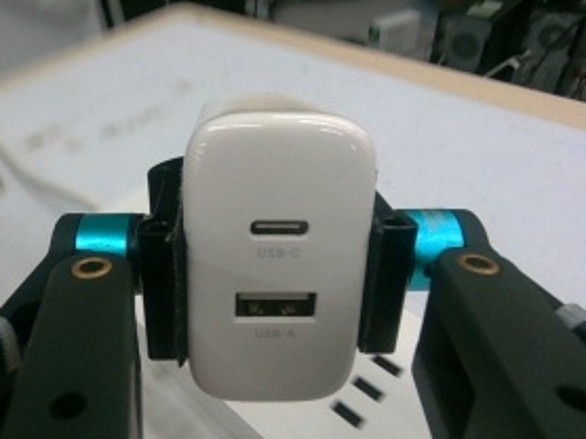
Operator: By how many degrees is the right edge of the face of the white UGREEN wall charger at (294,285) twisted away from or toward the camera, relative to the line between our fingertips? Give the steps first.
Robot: Normal (right, down, forward): (0.18, 0.31, -0.93)
Line between the fingertips: (0.99, 0.01, 0.16)
Result: 2 deg away
